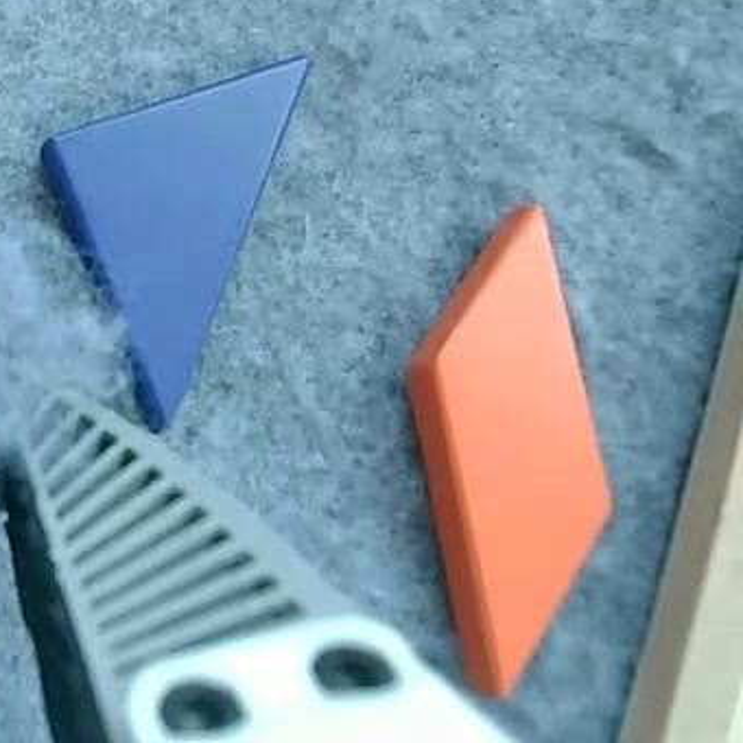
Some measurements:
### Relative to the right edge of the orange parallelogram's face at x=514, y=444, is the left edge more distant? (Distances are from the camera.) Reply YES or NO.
NO

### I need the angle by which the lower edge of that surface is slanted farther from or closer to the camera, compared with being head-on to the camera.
Closer by 2 deg.

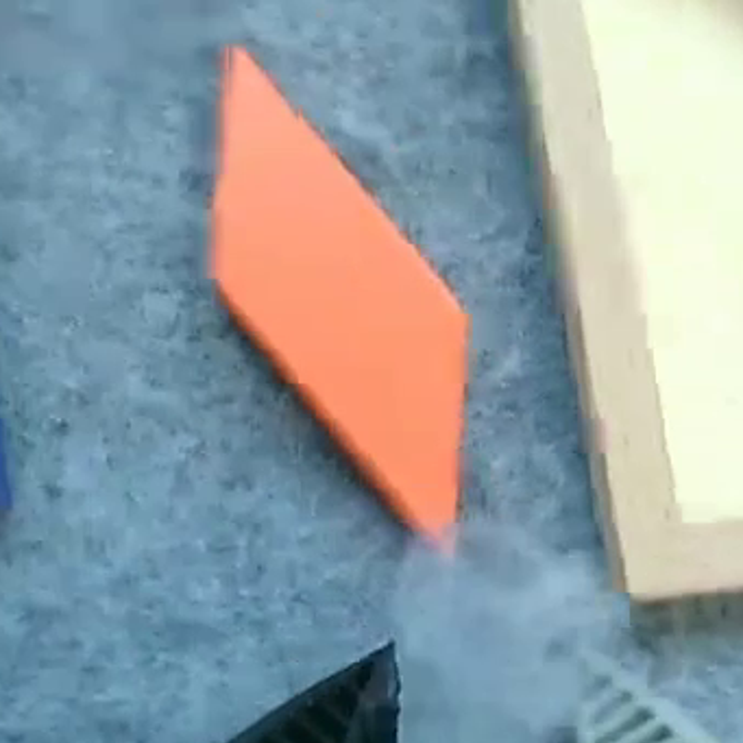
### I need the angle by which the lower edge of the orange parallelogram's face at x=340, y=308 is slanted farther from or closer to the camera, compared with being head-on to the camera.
Closer by 17 deg.

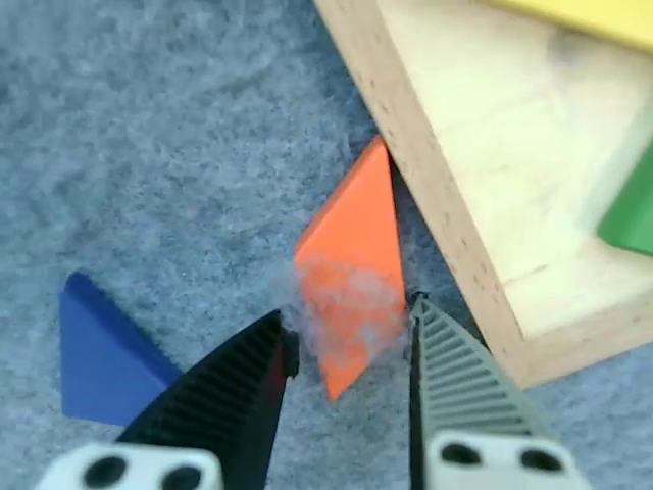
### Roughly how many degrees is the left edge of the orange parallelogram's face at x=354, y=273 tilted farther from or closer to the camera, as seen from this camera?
Closer by 4 deg.

